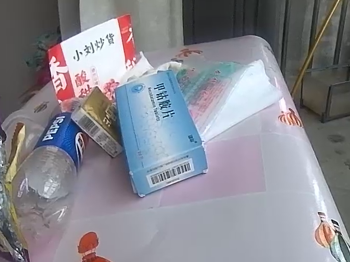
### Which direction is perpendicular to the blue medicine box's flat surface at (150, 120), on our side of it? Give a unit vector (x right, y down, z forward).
[-0.20, -0.69, -0.70]

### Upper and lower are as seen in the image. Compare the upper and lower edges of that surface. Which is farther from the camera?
Upper

